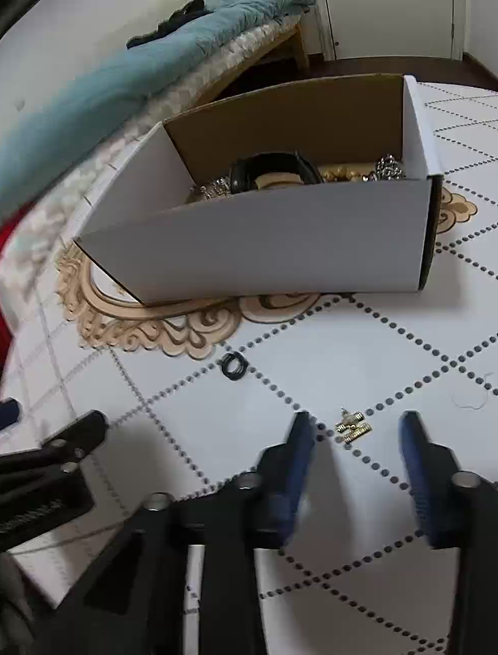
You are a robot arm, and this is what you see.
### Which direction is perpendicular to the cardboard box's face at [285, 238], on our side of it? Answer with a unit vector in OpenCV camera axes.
(-0.17, 0.90, -0.39)

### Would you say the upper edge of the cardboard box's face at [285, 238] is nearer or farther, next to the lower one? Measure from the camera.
nearer

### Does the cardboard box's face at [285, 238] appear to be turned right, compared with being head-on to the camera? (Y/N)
N

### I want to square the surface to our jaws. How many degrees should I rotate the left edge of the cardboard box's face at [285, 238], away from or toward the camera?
turn it toward the camera by 2°

